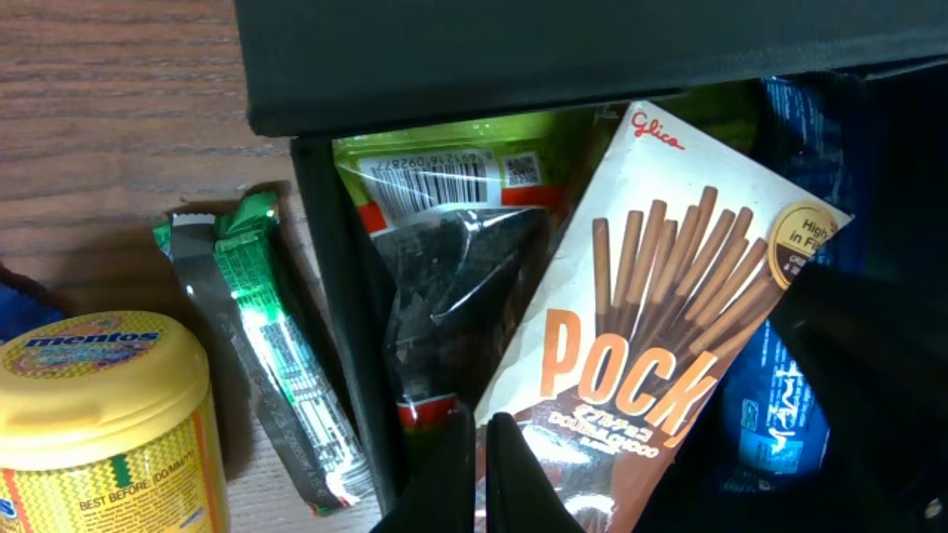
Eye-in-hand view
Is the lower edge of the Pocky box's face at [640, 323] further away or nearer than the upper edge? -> further away
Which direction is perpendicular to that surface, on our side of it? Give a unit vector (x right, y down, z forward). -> x=0.04, y=0.26, z=-0.96
